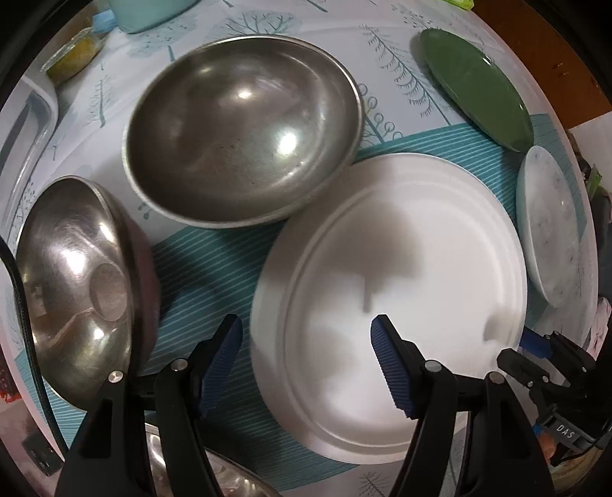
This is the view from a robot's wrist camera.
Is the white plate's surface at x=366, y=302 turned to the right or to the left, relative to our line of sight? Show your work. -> Normal (right, down, forward): [0.08, -0.08, -0.99]
Result: to the right
